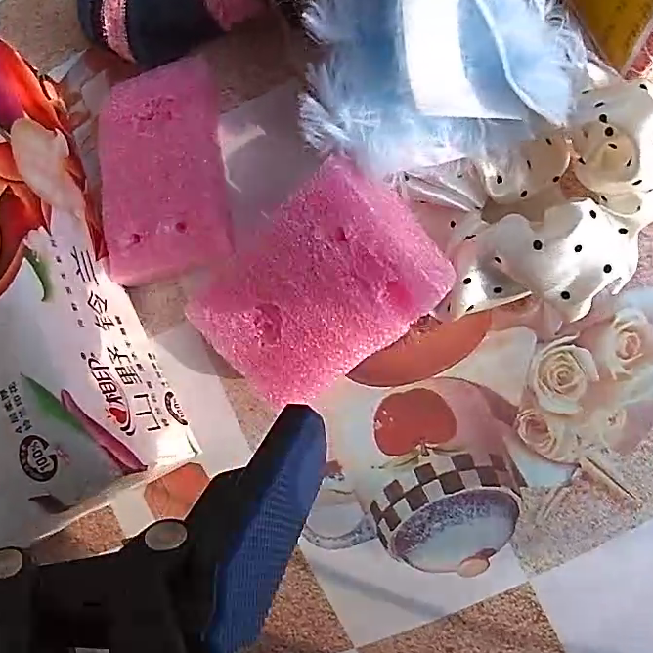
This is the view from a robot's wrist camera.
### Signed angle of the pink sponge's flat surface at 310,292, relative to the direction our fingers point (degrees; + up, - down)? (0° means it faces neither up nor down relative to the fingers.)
2

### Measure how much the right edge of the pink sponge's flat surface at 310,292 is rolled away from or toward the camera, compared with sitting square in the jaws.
toward by 1°

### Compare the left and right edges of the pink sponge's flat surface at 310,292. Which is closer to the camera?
right

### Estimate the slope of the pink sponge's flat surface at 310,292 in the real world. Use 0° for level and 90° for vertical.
22°

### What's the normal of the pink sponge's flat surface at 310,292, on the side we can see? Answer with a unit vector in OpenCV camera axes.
x=-0.27, y=0.34, z=-0.90

